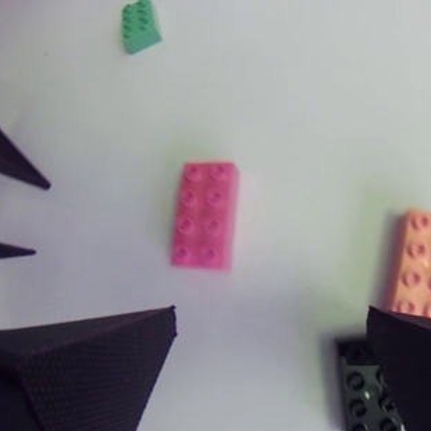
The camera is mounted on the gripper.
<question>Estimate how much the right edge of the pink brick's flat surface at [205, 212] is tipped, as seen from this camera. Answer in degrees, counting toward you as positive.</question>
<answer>17</answer>
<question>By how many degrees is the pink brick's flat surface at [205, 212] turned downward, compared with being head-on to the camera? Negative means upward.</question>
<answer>-14</answer>
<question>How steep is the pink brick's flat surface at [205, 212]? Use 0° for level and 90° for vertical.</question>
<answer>2°</answer>
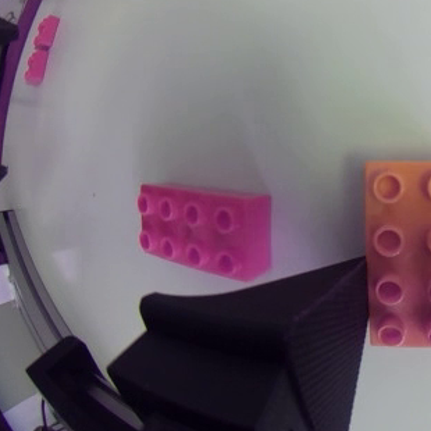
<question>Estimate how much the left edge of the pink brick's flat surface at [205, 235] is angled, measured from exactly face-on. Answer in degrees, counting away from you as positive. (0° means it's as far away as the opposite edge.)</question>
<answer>39</answer>
